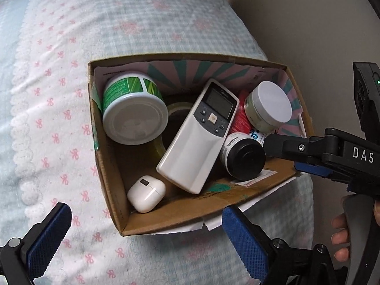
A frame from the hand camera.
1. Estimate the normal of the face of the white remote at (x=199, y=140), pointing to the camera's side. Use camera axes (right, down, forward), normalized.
(0.42, -0.24, -0.88)
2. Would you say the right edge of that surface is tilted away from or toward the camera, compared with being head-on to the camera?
away
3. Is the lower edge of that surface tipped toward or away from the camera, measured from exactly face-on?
toward
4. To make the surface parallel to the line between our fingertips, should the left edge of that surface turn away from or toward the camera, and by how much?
turn it 11° away from the camera
